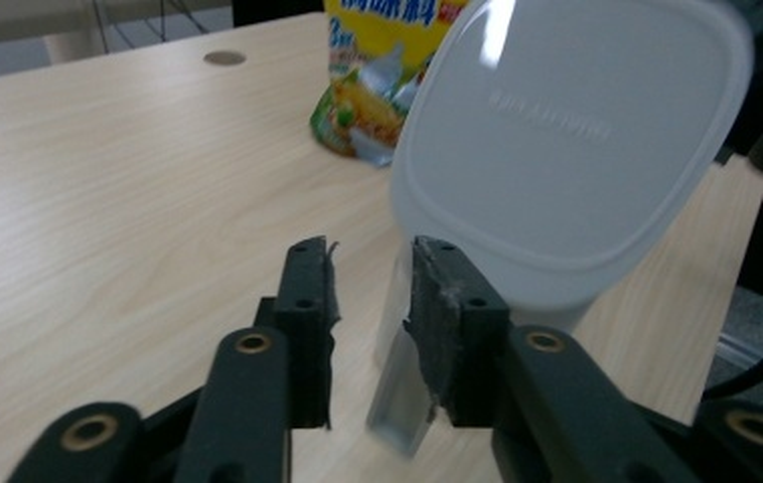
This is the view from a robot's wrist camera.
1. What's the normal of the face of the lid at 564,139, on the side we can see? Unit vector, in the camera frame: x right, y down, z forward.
(-0.32, -0.08, -0.94)
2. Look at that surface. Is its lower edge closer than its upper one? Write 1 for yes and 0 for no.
1
